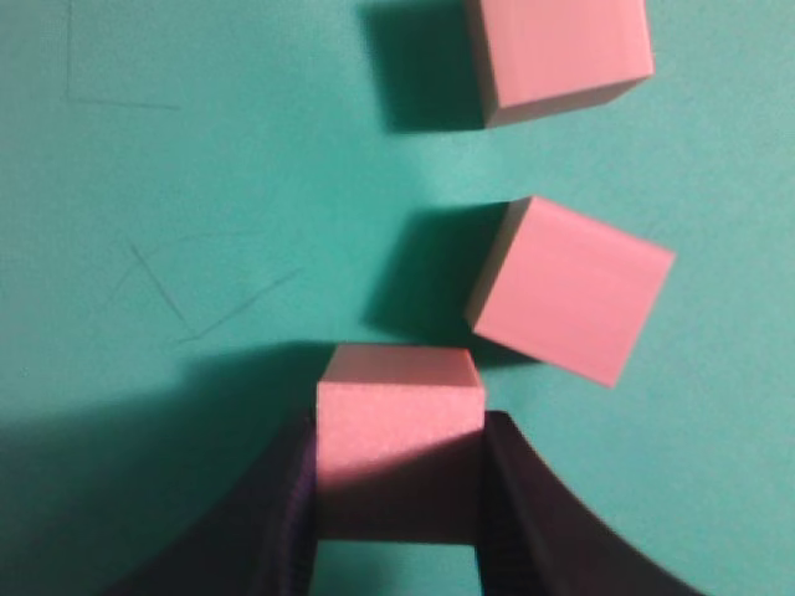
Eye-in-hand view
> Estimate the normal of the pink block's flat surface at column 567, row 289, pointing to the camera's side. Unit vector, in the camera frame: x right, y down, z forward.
[-0.06, 0.13, -0.99]
